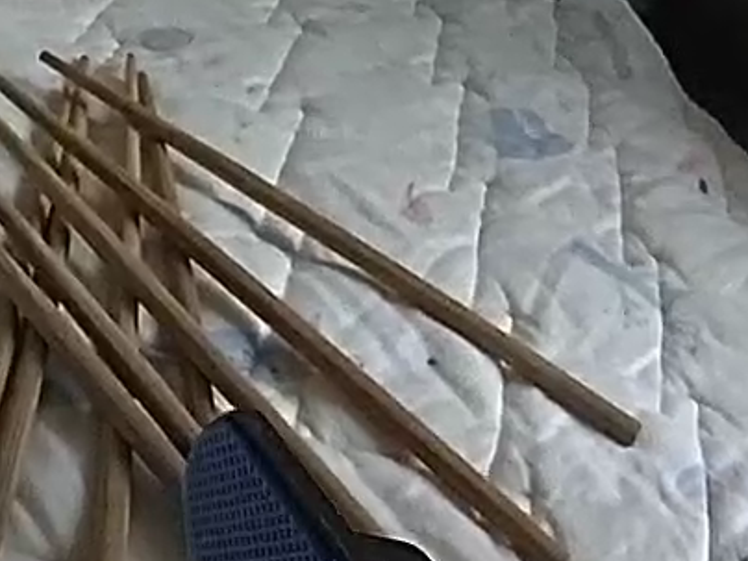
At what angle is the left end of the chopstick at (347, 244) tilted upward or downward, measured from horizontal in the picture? 33 degrees upward
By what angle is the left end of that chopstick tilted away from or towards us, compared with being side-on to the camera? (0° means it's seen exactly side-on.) 11 degrees away from us
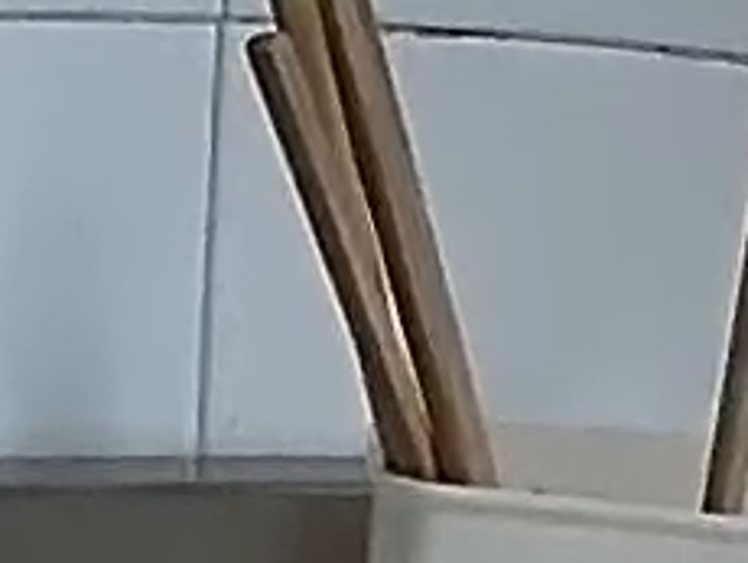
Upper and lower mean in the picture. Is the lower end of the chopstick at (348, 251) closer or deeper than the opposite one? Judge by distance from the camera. deeper
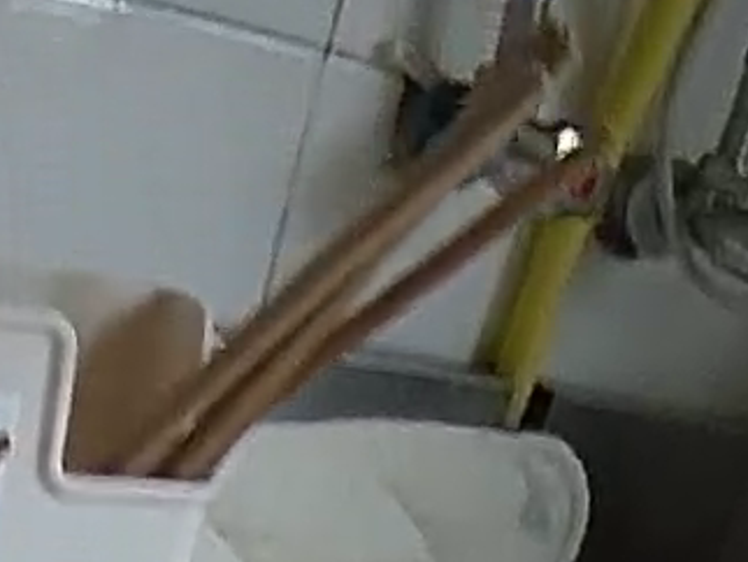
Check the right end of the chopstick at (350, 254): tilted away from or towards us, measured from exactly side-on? towards us
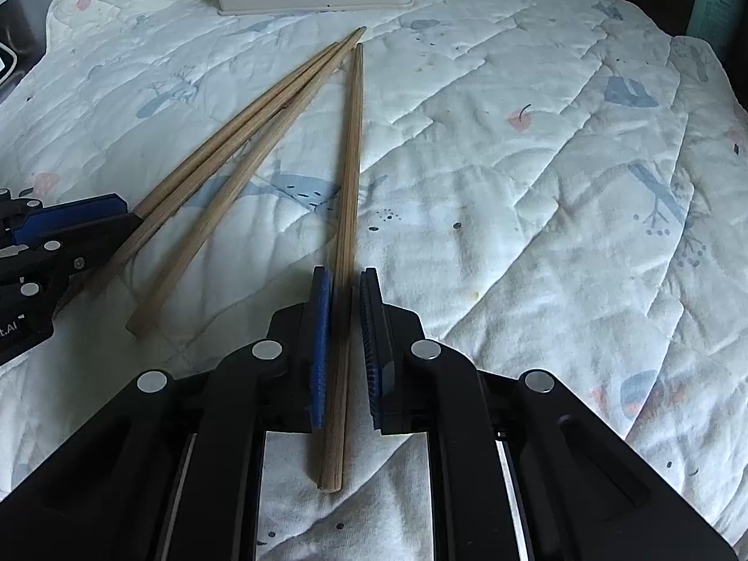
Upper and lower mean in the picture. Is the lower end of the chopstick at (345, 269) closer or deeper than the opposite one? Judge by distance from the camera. closer
